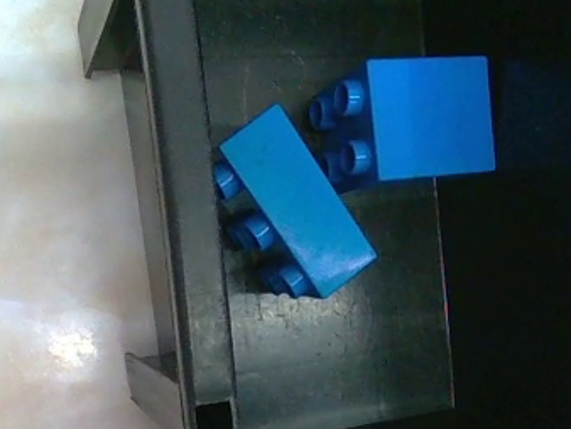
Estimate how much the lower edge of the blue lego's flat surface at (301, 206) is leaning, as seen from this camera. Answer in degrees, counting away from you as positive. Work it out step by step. Normal (right, down, forward): (0.32, -0.07, -0.95)
Result: -5
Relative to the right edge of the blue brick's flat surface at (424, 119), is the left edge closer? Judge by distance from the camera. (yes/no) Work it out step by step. Normal (right, down, forward): (0.37, -0.13, -0.92)
Result: Yes.
